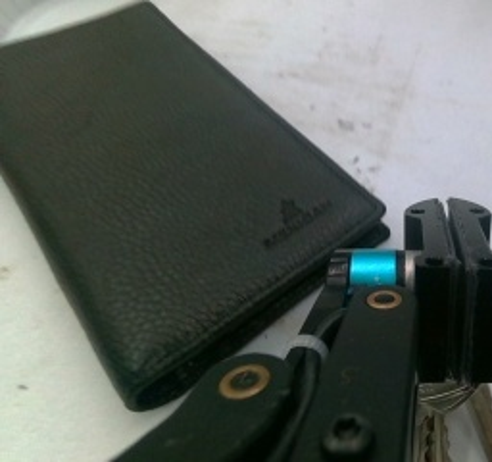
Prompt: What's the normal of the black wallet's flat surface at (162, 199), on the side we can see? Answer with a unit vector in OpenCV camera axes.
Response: x=-0.25, y=-0.57, z=-0.78

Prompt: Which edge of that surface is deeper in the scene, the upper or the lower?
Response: upper

